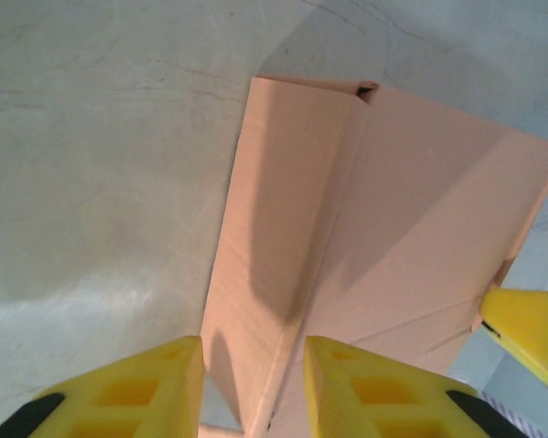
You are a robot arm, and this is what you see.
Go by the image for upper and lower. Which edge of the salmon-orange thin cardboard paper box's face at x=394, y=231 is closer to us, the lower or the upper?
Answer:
Upper
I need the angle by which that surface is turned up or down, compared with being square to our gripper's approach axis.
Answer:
Down by 3 degrees
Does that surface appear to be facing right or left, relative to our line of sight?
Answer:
Right
